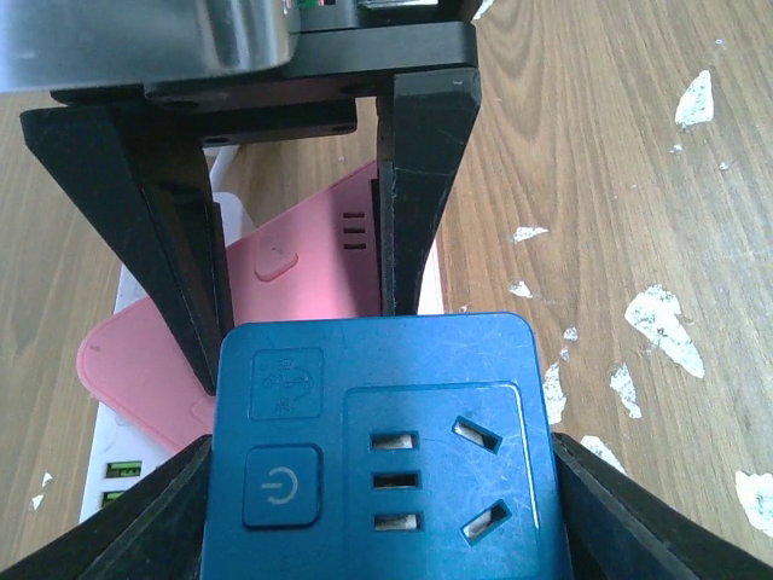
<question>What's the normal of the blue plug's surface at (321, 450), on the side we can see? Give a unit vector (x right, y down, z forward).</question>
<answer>(-0.01, -0.40, -0.92)</answer>
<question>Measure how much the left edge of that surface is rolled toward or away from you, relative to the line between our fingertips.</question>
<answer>0°.</answer>
